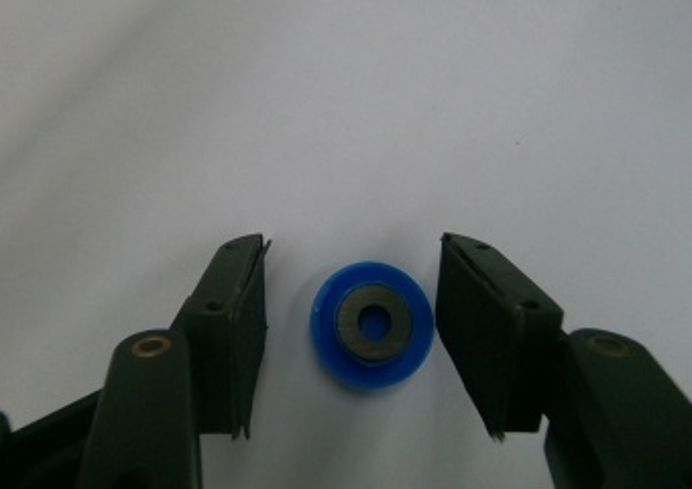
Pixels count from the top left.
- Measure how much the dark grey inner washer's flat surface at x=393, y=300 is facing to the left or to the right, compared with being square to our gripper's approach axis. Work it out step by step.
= Normal (right, down, forward): x=0.17, y=-0.26, z=-0.95
Fingers: x=-0.08, y=-0.32, z=0.94
Result: right by 6°
